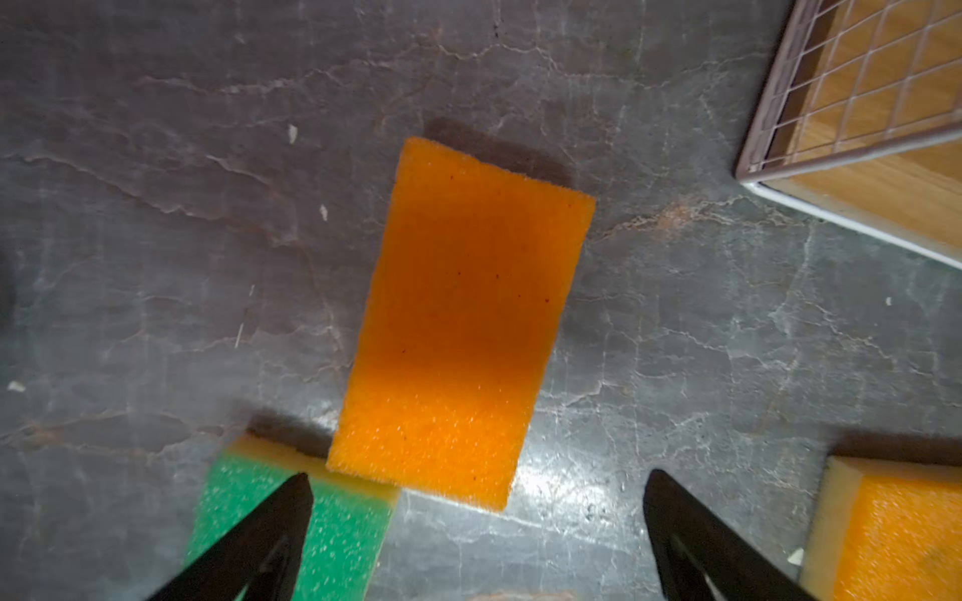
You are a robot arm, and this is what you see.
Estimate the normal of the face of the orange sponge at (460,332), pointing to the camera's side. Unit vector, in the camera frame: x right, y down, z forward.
(0.08, 0.14, -0.99)
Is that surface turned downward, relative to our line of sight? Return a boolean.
true
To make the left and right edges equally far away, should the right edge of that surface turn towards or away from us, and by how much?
turn it towards us by 1°
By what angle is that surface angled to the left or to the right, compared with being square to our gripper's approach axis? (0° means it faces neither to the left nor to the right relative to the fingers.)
right by 4°
